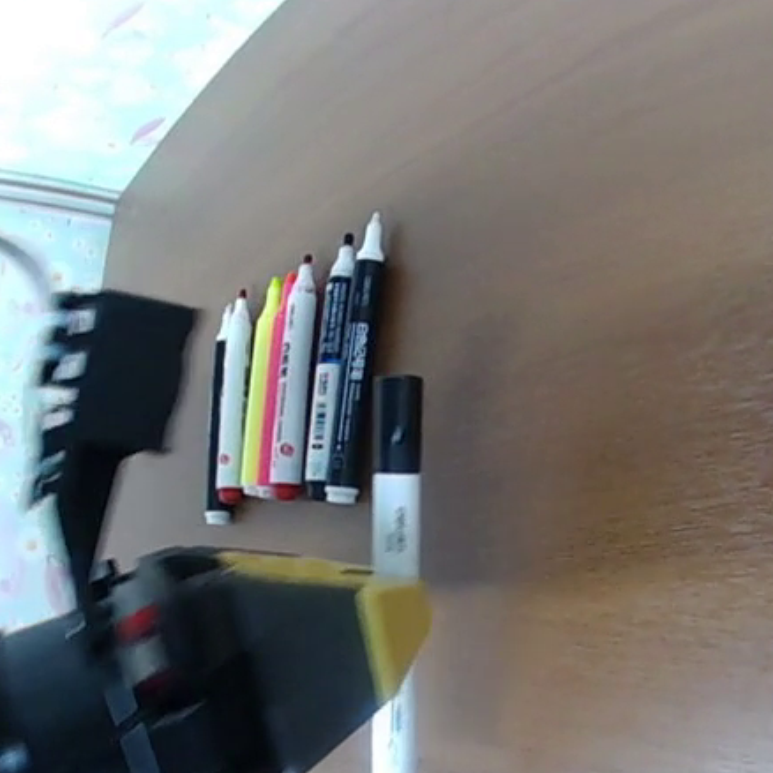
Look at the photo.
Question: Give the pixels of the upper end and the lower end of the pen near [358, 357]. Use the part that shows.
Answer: [378, 214] and [341, 504]

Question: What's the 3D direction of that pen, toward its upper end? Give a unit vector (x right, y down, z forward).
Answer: x=0.11, y=-0.98, z=0.18

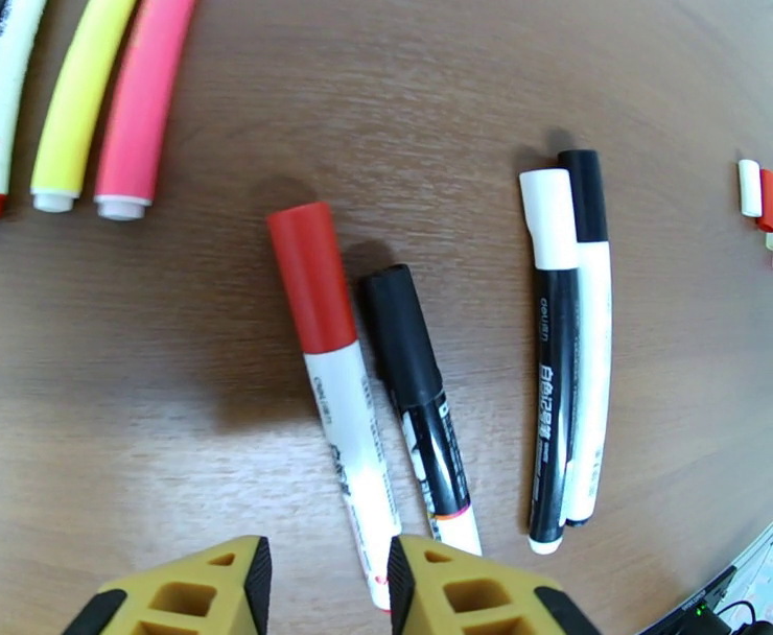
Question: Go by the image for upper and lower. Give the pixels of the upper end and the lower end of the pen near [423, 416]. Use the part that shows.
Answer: [377, 271] and [463, 559]

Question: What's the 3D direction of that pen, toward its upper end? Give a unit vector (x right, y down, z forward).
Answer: x=-0.31, y=-0.93, z=-0.20

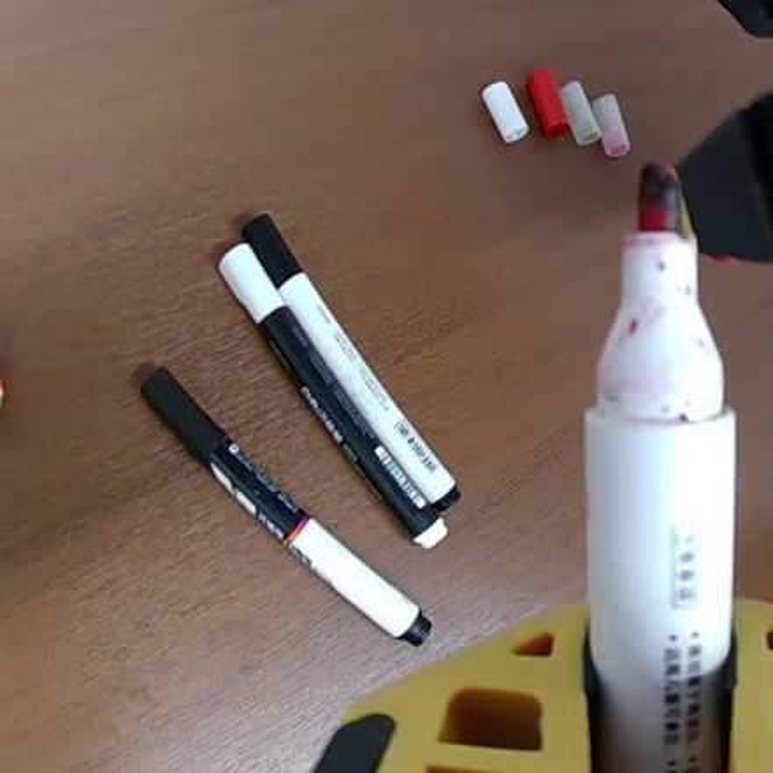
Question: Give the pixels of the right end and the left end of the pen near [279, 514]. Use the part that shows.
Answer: [426, 637] and [148, 376]

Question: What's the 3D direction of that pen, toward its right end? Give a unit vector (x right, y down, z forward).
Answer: x=0.73, y=0.68, z=0.02

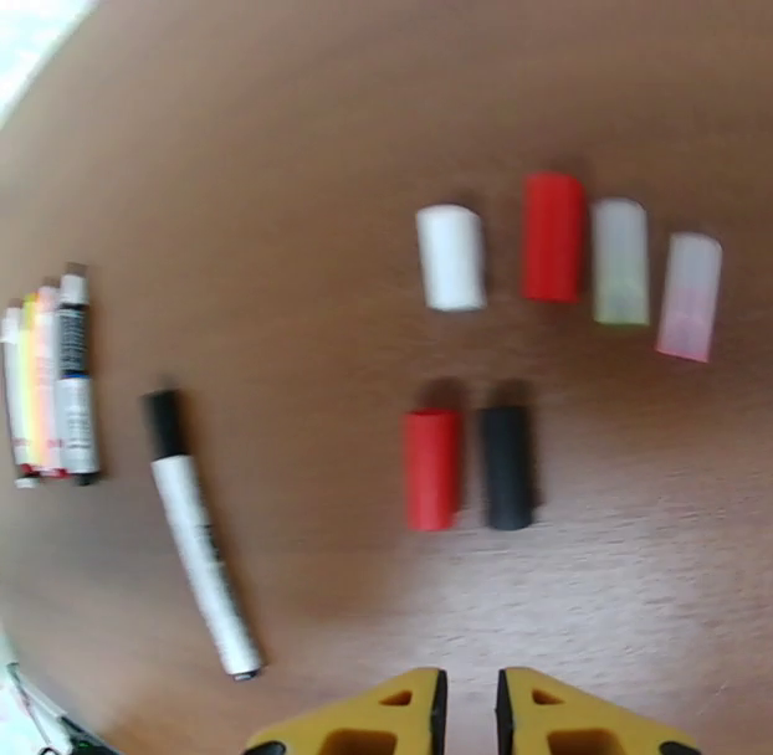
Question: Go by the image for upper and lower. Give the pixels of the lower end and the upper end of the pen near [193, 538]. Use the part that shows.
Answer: [248, 679] and [156, 391]

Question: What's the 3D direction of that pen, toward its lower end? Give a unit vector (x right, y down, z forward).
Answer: x=0.24, y=0.97, z=-0.06

